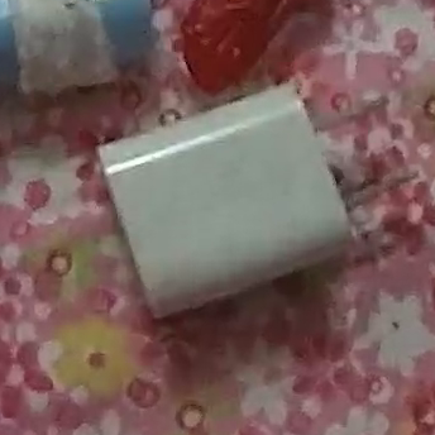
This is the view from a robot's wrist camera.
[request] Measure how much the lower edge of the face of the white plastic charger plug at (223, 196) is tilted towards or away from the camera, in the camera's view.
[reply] Towards the camera by 6°
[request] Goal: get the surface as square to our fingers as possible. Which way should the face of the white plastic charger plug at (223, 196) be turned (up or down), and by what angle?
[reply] Turn it down by 39°
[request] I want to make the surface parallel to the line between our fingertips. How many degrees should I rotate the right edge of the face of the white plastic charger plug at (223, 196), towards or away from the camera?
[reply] Turn it towards the camera by 4°
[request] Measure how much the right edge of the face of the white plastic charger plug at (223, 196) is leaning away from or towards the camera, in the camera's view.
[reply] Away from the camera by 7°
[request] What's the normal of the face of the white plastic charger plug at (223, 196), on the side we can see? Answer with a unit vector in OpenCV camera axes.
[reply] [0.11, -0.08, -0.99]
